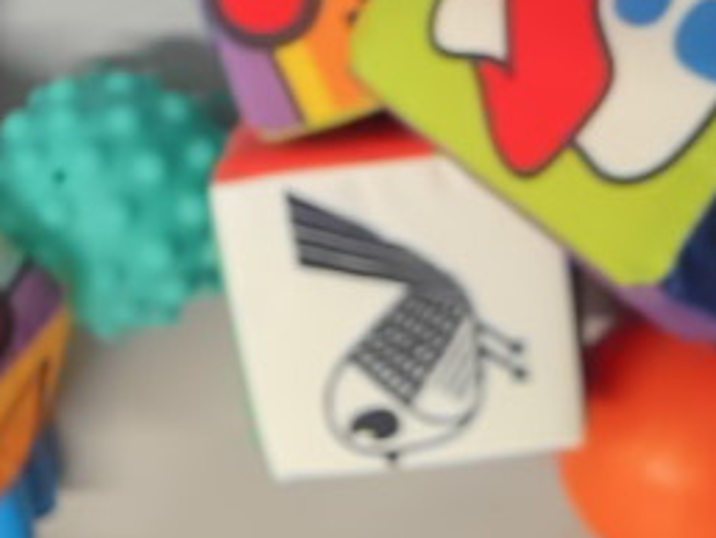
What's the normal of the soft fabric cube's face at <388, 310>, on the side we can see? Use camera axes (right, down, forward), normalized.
(-0.11, 0.38, -0.92)
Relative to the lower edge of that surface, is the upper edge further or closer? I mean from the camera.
Closer
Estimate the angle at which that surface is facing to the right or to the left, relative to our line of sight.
6° left
